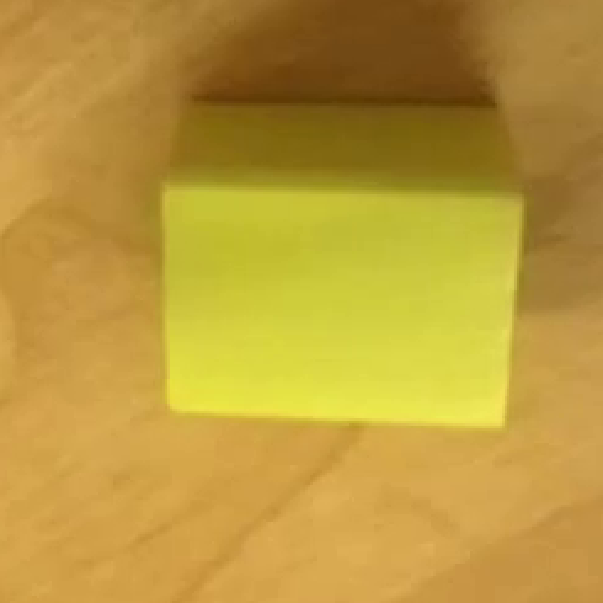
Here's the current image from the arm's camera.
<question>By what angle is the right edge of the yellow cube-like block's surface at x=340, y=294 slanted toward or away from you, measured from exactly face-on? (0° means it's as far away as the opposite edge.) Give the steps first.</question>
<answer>Normal (right, down, forward): x=-0.04, y=0.53, z=-0.84
Result: 2° toward me</answer>
